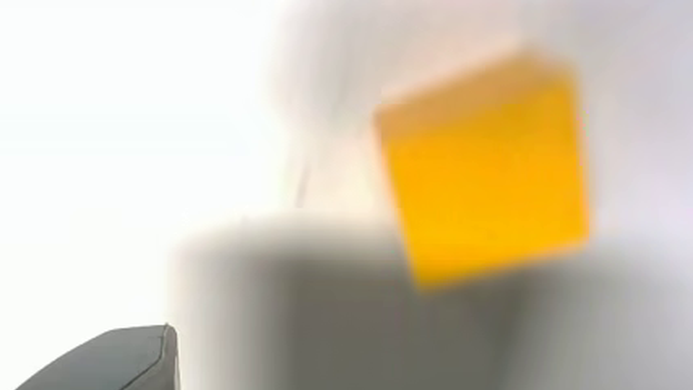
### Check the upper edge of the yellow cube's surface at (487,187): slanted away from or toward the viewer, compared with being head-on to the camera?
Toward the viewer.

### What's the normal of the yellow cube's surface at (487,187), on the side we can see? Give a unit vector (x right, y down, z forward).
x=0.05, y=0.28, z=-0.96

